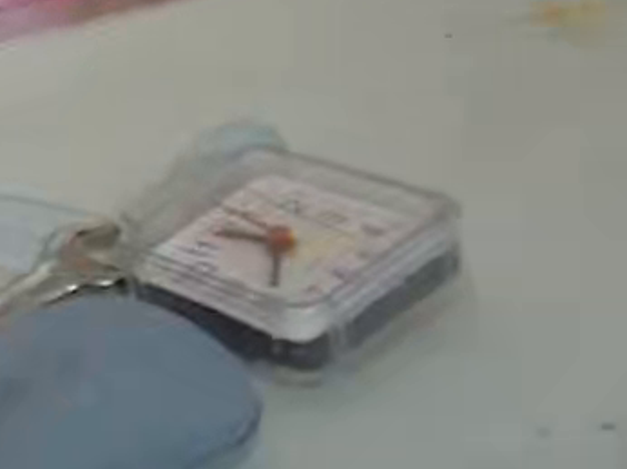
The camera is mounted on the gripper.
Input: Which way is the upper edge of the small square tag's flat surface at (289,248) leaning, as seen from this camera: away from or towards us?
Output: away from us
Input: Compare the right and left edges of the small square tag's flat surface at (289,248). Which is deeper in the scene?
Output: the left edge
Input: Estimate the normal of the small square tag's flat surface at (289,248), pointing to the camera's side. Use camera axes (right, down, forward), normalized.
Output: x=-0.17, y=-0.59, z=-0.79
